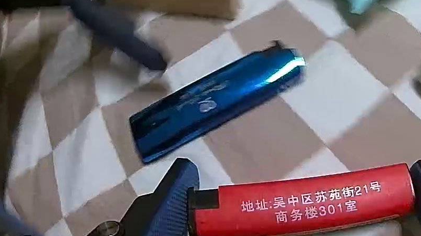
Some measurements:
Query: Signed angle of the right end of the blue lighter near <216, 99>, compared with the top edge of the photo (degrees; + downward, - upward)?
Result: -27
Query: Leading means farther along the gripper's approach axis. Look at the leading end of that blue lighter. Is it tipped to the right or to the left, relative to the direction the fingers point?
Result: right
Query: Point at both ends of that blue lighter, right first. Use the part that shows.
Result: <302, 55> and <131, 143>
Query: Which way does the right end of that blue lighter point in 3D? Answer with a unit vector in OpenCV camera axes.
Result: [0.89, -0.46, -0.02]
